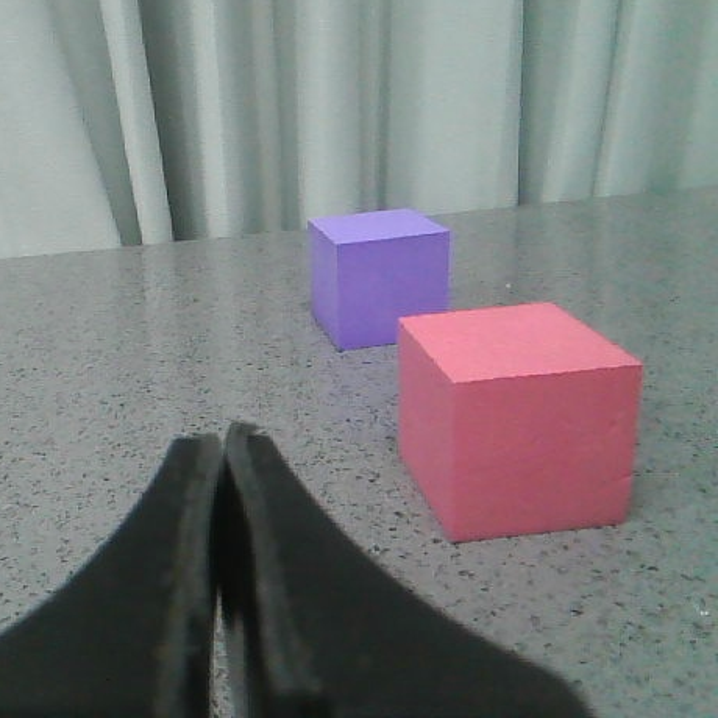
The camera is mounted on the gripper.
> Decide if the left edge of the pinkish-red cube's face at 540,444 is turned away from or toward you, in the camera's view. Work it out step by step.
Normal (right, down, forward): [0.20, 0.39, -0.90]
Result: toward
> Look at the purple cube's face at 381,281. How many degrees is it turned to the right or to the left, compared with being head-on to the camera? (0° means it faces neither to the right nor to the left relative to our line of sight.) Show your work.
Normal (right, down, forward): [0.28, 0.39, -0.87]
Result: right by 19°
